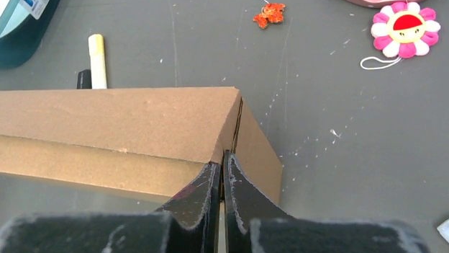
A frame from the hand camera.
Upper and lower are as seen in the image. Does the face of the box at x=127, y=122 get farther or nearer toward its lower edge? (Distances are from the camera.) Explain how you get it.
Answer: Normal (right, down, forward): (-0.26, -0.61, -0.74)
Result: Nearer.
